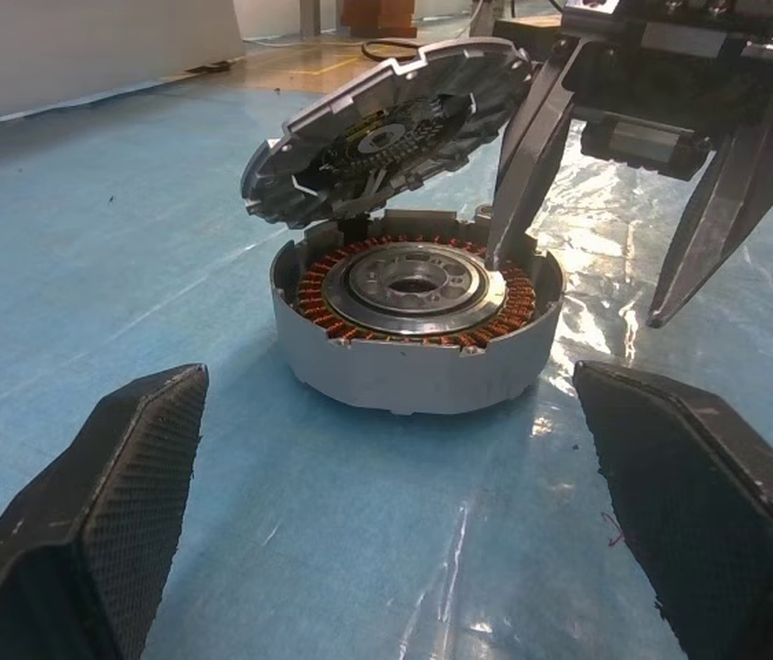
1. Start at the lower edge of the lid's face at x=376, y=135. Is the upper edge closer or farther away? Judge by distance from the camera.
closer
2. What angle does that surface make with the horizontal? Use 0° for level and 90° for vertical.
48°
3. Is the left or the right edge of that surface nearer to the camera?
the left edge
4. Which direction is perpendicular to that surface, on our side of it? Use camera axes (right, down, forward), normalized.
x=0.43, y=0.90, z=-0.11
